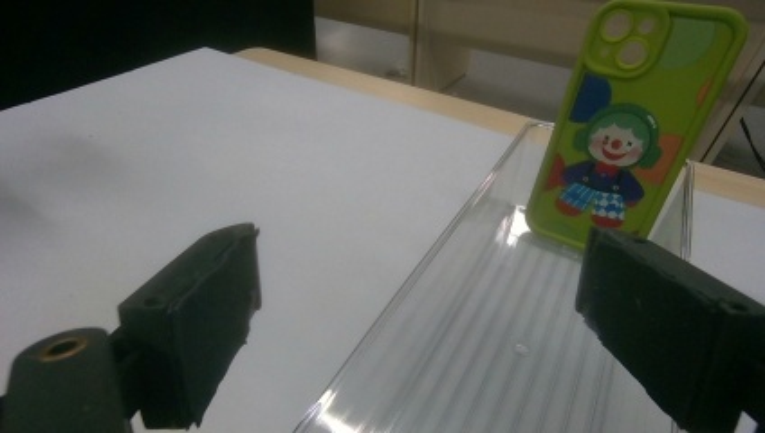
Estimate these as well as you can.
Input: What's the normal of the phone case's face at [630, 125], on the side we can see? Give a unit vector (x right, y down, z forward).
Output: (-0.50, 0.27, -0.82)
